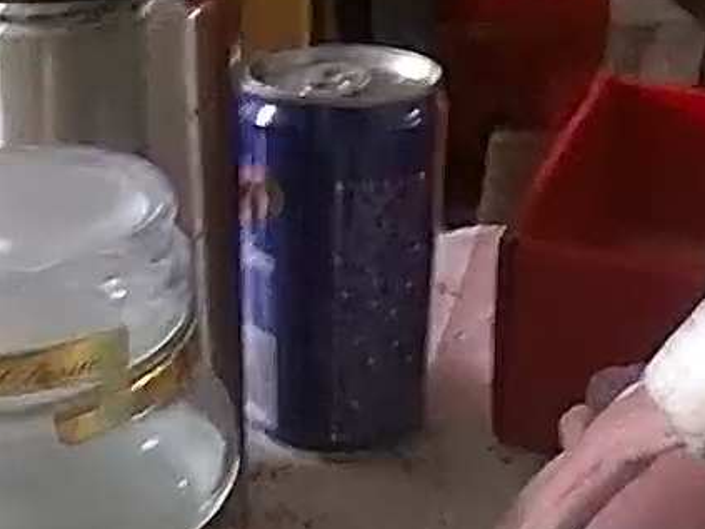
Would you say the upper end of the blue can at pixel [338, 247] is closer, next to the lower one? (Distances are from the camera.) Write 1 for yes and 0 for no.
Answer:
1
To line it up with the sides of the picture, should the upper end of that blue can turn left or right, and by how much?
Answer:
Turn it left by 3 deg.
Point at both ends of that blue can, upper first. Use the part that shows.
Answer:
[348, 44] and [329, 452]
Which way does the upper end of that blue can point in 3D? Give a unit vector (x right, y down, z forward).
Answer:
[0.04, -0.92, -0.39]
